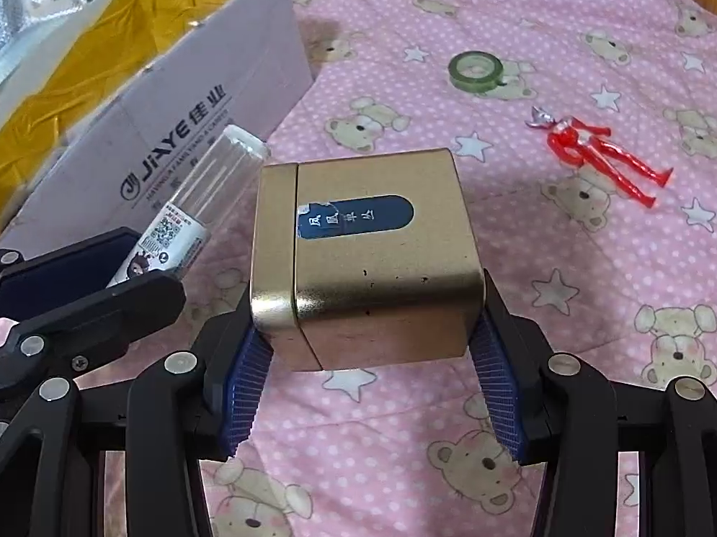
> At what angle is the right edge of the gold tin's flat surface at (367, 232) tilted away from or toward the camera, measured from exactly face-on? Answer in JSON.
{"direction": "toward", "degrees": 6}
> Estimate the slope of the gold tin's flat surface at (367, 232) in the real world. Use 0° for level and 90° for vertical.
5 degrees.
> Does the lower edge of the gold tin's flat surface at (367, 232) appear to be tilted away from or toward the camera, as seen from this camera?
Toward.
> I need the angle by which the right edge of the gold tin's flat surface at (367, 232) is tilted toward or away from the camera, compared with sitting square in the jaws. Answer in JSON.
{"direction": "toward", "degrees": 5}
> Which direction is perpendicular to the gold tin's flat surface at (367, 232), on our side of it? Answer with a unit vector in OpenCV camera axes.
[-0.10, -0.46, -0.88]
